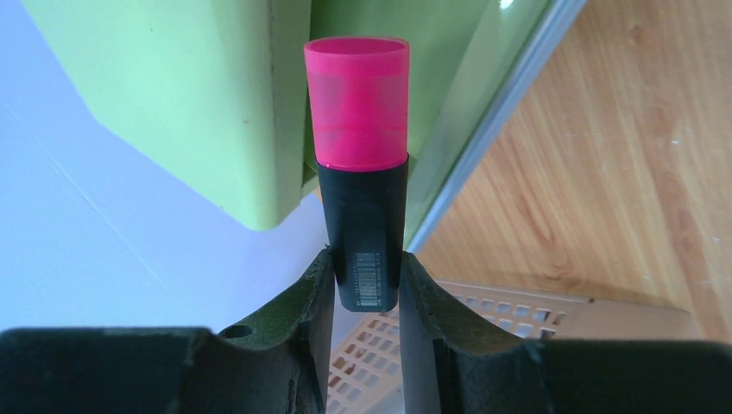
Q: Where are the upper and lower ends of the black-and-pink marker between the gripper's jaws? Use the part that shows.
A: (356, 37) and (371, 311)
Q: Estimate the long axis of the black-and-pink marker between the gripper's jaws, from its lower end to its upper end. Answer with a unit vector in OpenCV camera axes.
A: (-0.04, -0.78, -0.62)
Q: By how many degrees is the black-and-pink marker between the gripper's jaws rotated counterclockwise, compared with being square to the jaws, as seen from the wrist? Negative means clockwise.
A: 3
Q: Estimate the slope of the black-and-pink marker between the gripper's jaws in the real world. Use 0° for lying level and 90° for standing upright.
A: 7°.
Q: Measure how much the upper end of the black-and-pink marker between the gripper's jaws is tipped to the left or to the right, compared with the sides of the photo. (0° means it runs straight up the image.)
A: To the left by 3°.
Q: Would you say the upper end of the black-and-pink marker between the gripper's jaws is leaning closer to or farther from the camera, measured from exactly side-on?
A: Closer to the camera.
